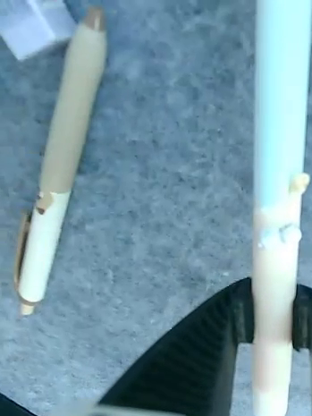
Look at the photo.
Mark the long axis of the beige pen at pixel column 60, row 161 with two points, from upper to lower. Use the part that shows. column 99, row 10 and column 22, row 314
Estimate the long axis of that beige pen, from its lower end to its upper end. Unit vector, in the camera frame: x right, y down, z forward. (0.30, -0.74, -0.61)
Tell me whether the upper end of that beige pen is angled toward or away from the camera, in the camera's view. toward
